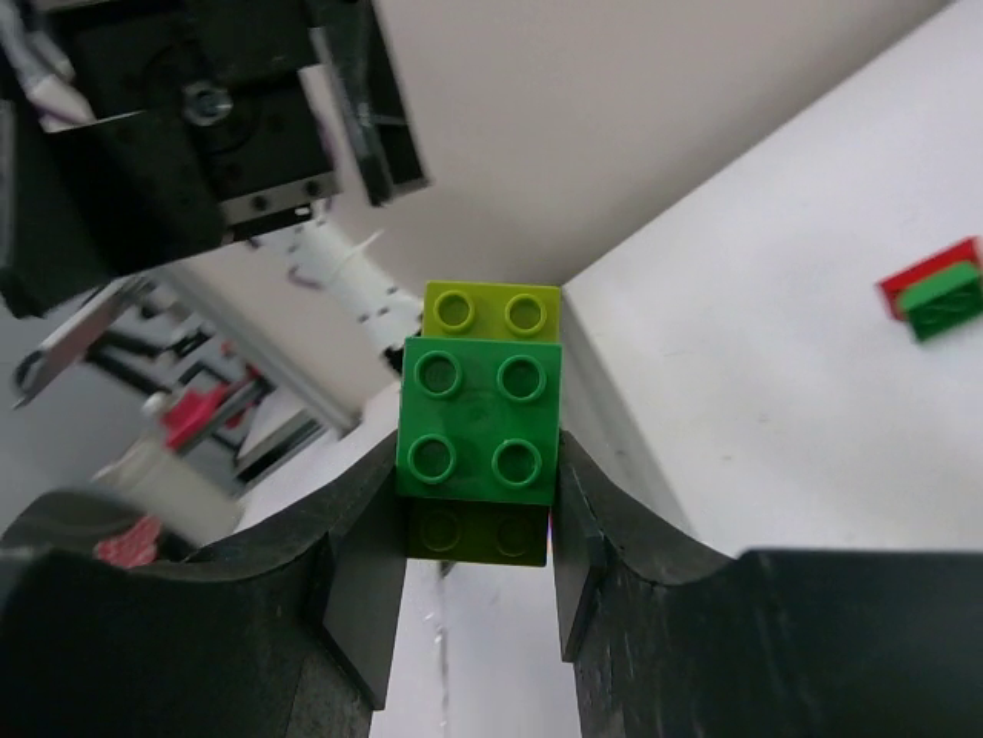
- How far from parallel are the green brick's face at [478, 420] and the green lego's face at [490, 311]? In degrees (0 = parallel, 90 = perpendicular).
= 5°
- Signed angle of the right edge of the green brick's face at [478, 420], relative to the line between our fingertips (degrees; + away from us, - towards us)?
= 0
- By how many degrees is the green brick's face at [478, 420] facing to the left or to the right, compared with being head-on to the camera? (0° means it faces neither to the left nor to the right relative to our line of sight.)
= 3° to the left
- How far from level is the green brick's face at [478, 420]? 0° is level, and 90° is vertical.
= 57°
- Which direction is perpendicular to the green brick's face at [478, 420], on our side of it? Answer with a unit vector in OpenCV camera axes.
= [-0.04, -0.13, -0.99]
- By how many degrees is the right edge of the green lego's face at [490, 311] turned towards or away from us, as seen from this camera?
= 2° towards us
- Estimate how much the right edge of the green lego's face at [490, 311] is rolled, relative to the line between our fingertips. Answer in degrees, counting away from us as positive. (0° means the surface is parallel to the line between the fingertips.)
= 0
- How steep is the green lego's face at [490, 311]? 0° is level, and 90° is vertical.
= 54°
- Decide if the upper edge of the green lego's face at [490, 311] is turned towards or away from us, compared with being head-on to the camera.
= Away from us
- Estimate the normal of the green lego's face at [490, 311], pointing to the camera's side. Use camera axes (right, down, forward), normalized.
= [-0.02, -0.21, -0.98]
